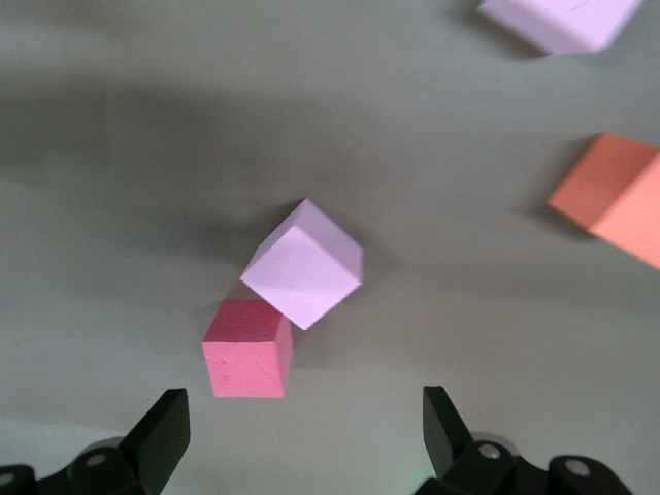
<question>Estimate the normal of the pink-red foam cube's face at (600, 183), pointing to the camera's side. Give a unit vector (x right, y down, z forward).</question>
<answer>x=-0.88, y=-0.44, z=-0.16</answer>
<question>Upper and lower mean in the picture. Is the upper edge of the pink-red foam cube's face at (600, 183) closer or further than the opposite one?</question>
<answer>Further.</answer>
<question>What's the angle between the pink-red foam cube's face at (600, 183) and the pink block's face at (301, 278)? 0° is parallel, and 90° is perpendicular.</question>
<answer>88 degrees.</answer>
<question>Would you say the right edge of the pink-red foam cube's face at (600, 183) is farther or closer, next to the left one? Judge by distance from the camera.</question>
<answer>Closer.</answer>
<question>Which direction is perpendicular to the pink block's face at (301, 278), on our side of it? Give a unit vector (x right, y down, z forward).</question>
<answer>x=-0.08, y=0.43, z=-0.90</answer>
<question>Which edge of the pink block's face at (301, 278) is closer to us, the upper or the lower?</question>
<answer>The upper edge.</answer>
